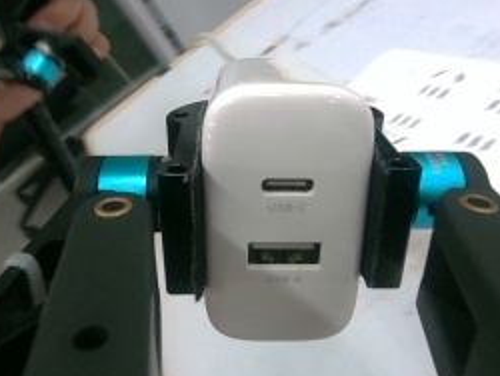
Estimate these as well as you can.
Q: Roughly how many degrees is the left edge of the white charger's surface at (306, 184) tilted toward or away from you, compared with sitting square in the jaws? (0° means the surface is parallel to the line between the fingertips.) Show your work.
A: Normal (right, down, forward): x=0.04, y=0.40, z=-0.92
Line between the fingertips: x=1.00, y=0.00, z=0.04
Result: 0°
